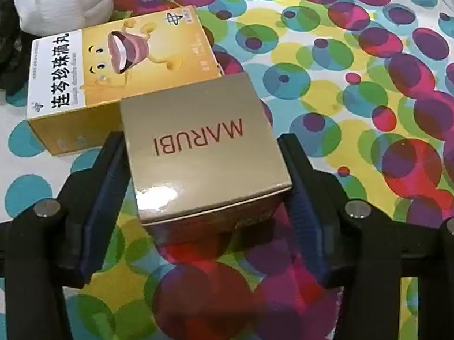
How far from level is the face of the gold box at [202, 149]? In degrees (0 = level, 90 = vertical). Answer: 5 degrees
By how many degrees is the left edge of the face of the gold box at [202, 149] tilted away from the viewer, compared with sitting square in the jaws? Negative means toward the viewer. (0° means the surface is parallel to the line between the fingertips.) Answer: 3
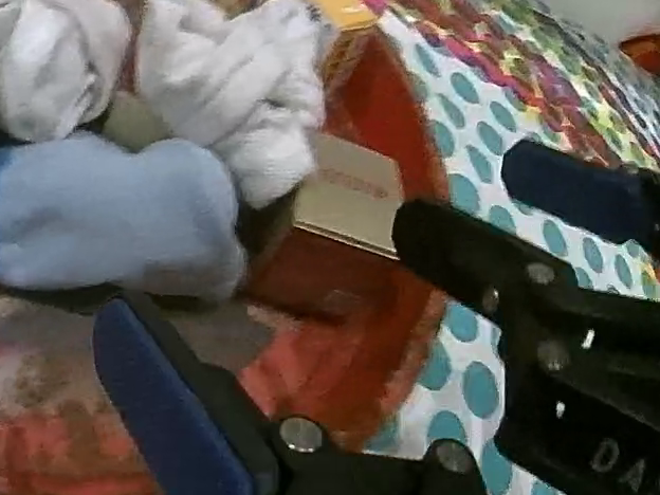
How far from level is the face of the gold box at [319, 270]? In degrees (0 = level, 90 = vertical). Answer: 90 degrees
